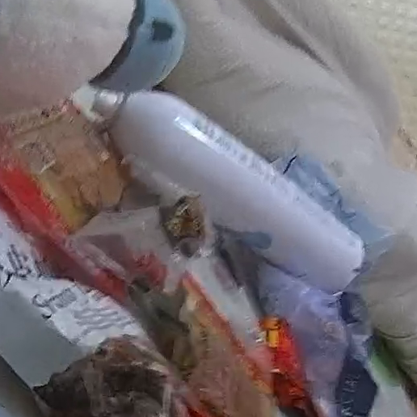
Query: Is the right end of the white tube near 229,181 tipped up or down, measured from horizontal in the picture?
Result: Down
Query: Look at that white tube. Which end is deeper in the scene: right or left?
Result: Right
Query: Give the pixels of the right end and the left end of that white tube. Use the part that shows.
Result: 352,280 and 100,90
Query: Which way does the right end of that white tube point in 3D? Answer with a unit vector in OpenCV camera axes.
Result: x=0.74, y=0.53, z=0.42
